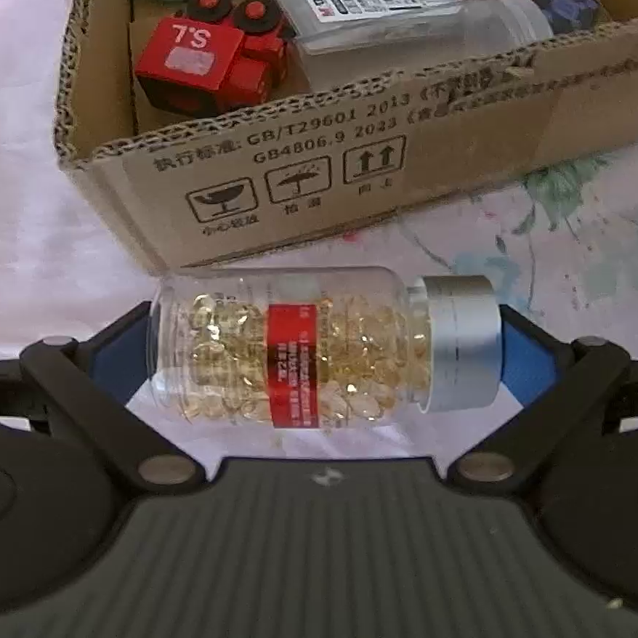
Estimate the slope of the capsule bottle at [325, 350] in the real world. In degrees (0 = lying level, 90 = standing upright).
5°
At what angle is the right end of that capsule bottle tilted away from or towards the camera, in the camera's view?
6° away from the camera
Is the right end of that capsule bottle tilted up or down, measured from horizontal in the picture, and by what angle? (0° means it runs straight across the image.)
2° up
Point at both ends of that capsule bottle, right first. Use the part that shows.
[501, 336] and [148, 351]
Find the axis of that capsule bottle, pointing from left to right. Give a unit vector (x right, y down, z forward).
(1.00, -0.04, 0.08)
